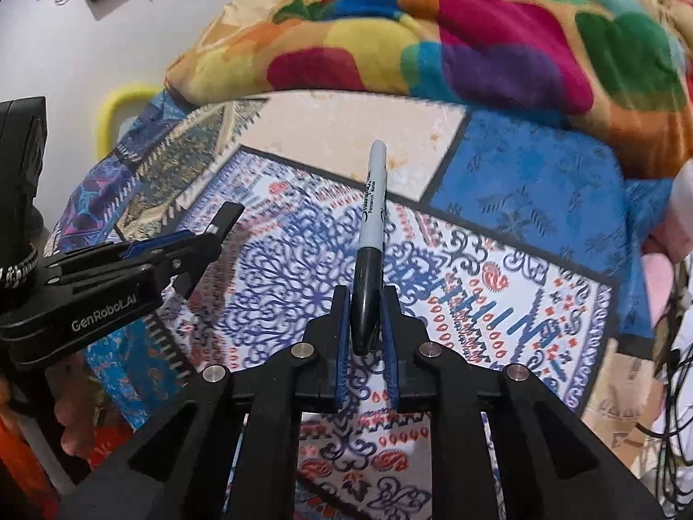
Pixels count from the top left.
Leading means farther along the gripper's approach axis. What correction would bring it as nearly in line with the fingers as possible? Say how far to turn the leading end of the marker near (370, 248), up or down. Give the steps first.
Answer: Ends: upper (380, 140); lower (359, 354)
Axis, lower to upper (right, down, forward): x=0.13, y=-0.86, z=0.49
Fingers: x=0.04, y=-0.37, z=0.93
Result: Turn it 38° down
